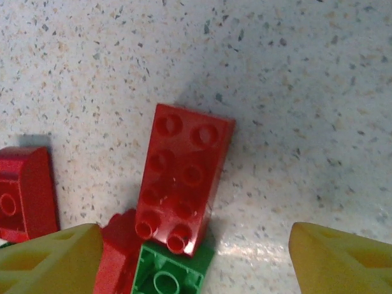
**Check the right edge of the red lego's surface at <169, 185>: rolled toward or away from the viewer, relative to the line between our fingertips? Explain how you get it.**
Normal (right, down, forward): x=-0.24, y=0.15, z=-0.96
Line between the fingertips: x=1.00, y=-0.01, z=0.01
Result: toward

